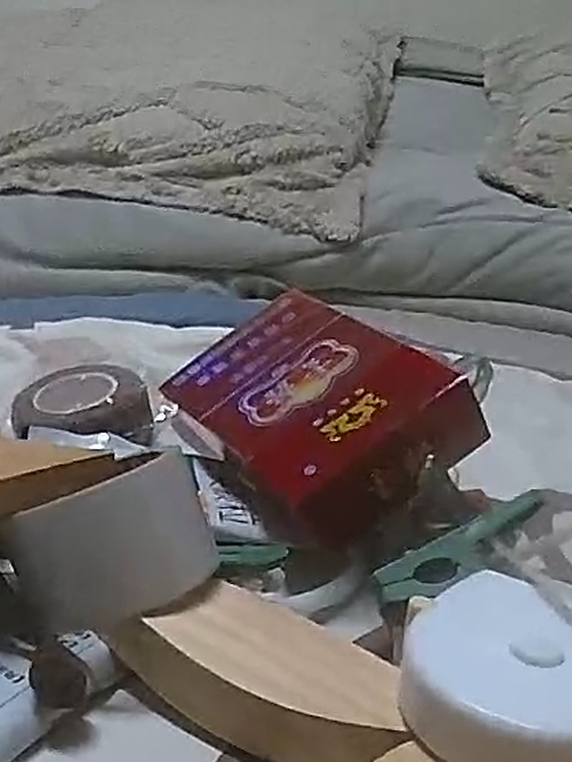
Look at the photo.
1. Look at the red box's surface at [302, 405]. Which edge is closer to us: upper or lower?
The lower edge
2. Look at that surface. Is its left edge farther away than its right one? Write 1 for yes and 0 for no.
1
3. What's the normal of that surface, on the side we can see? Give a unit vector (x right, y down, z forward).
[-0.42, -0.73, -0.54]
